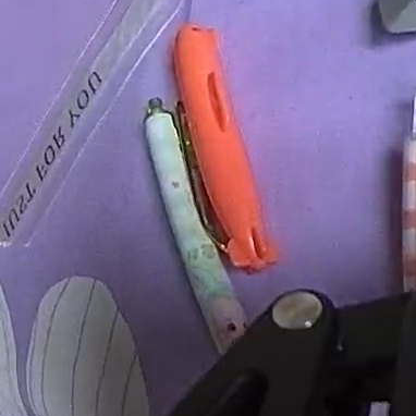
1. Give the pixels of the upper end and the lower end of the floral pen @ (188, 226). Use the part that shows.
(151, 102) and (237, 346)
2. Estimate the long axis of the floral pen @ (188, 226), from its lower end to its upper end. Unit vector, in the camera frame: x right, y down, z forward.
x=-0.29, y=-0.84, z=0.46
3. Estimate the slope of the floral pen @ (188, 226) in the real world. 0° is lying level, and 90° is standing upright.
0 deg
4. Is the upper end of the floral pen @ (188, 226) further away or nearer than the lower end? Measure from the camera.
further away
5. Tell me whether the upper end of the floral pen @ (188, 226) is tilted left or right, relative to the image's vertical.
left
